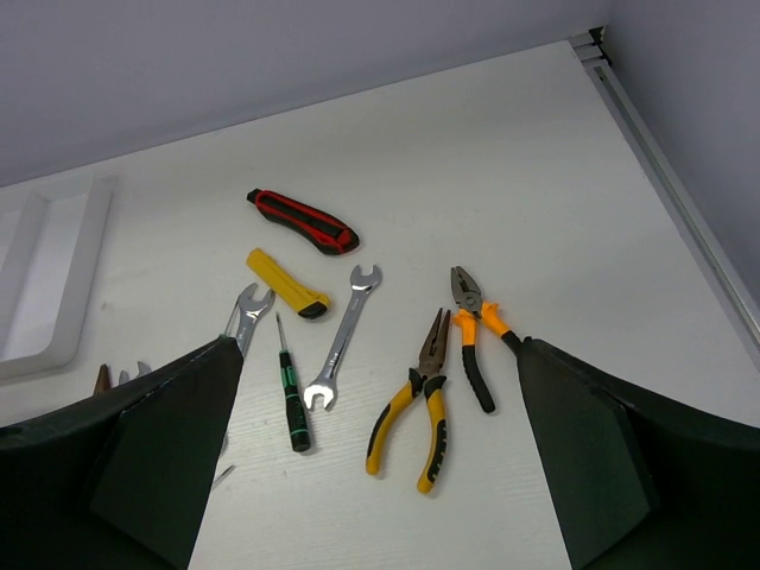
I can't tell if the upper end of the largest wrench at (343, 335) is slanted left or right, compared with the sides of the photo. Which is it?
Right
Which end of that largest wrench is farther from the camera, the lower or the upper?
Upper
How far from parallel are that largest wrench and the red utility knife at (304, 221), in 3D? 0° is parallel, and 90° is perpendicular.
73°
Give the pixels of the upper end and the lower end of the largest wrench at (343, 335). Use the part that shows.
(371, 263) and (314, 411)
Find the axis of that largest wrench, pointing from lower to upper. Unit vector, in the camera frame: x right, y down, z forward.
(0.32, -0.86, 0.41)
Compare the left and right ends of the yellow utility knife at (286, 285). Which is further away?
Left
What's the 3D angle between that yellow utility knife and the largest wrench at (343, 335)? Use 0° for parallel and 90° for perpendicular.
65°
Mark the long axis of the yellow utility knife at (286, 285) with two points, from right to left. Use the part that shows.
(321, 317) and (249, 253)
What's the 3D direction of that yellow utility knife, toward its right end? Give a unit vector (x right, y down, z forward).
(0.69, 0.50, -0.53)
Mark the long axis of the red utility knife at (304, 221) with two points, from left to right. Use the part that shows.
(248, 193) and (357, 248)
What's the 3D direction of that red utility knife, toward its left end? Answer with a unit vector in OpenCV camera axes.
(-0.80, -0.43, 0.42)
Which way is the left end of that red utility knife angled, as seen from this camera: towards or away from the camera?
Away
